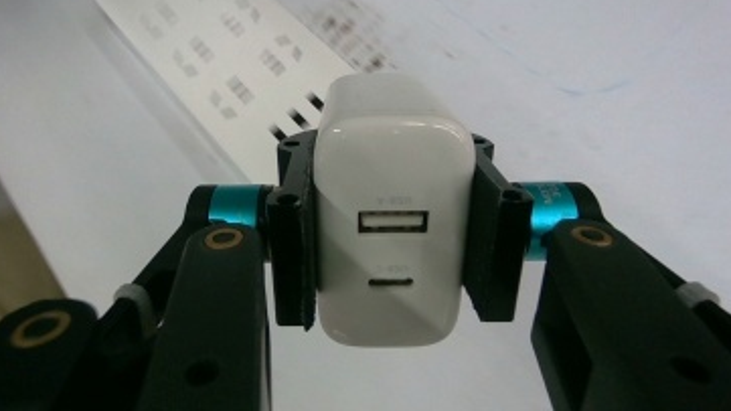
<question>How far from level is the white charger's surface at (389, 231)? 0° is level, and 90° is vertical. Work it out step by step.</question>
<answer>Normal (right, down, forward): x=0.06, y=0.37, z=-0.93
Up: x=-0.10, y=-0.23, z=-0.97
Result: 37 degrees</answer>
